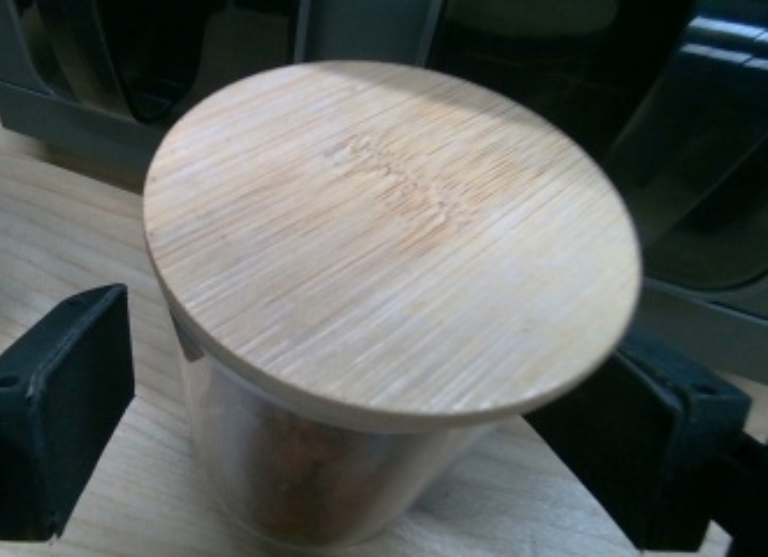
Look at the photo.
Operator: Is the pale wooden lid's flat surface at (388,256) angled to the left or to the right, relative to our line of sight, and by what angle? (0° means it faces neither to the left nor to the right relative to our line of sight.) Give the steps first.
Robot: Normal (right, down, forward): (0.19, -0.60, -0.77)
Result: 15 degrees to the right
